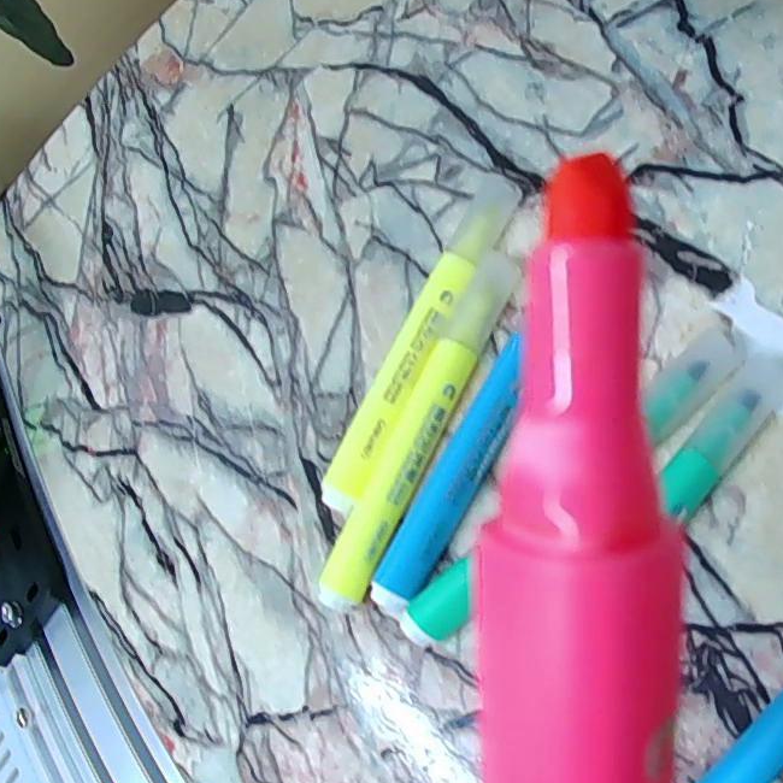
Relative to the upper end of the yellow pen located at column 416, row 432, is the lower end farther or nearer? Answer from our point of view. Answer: Nearer.
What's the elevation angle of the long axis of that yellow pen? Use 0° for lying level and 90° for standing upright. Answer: 2 degrees.
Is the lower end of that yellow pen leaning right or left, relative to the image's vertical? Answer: Left.
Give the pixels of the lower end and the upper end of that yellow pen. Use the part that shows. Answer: column 333, row 609 and column 504, row 255
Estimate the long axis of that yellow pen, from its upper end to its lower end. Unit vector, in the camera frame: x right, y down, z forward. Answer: x=-0.45, y=0.88, z=-0.17
